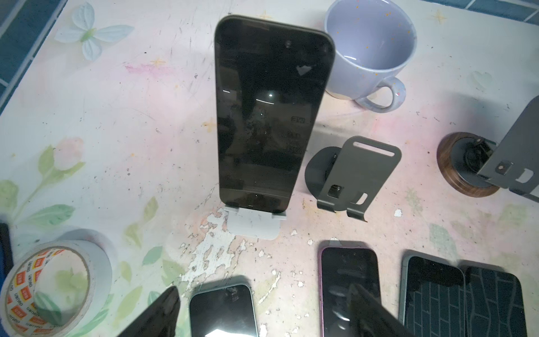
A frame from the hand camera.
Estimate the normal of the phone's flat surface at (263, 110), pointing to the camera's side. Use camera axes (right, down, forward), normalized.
(-0.07, 0.60, -0.79)
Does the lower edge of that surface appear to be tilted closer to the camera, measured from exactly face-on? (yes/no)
no
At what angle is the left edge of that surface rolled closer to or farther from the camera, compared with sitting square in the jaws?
farther by 6 degrees
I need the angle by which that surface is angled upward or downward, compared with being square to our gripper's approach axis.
down by 15 degrees
